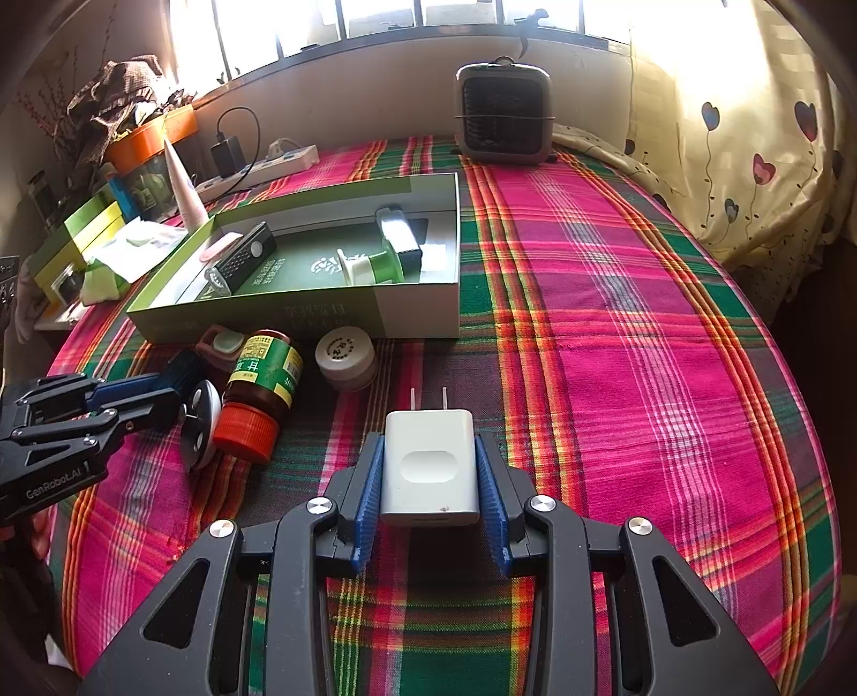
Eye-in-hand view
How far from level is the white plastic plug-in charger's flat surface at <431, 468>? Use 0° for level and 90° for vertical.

3°

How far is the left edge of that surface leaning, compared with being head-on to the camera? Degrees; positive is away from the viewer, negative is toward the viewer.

2

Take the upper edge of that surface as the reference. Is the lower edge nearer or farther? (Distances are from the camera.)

nearer

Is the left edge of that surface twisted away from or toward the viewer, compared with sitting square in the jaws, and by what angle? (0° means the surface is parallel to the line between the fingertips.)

3° away

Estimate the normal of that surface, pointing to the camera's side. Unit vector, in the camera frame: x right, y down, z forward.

(-0.05, -0.65, -0.76)

